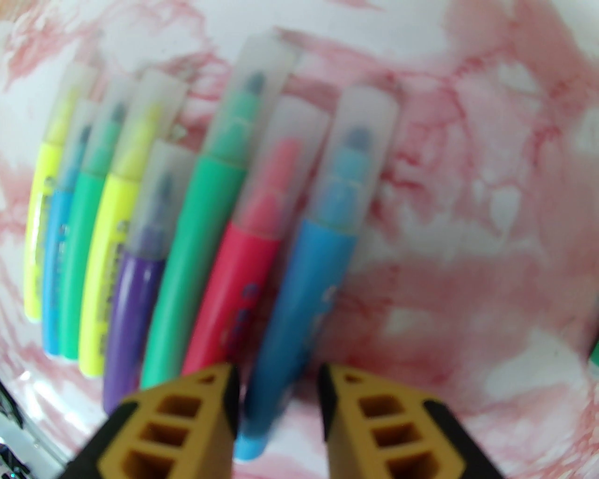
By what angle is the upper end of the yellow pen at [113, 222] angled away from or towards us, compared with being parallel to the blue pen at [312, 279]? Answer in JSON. {"direction": "towards", "degrees": 7}
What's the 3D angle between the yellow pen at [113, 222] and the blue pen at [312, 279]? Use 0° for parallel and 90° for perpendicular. 8 degrees.
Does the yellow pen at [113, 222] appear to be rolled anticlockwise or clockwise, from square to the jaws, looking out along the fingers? Clockwise.
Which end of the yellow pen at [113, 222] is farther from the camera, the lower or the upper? Lower.
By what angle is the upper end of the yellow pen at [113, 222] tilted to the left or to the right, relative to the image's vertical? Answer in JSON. {"direction": "right", "degrees": 14}
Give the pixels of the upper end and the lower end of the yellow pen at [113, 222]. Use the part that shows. [167, 74] and [89, 376]
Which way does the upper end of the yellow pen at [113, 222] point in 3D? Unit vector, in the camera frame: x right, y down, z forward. x=0.40, y=-0.90, z=-0.18
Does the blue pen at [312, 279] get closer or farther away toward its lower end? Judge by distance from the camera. Farther away.
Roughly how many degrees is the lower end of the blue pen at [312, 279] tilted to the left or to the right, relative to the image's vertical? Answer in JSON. {"direction": "left", "degrees": 20}
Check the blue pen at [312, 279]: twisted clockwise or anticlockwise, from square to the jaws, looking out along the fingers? Clockwise.
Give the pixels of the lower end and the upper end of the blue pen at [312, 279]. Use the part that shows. [238, 460] and [374, 88]
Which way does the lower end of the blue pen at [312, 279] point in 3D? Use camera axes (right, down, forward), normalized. x=-0.32, y=0.94, z=0.09
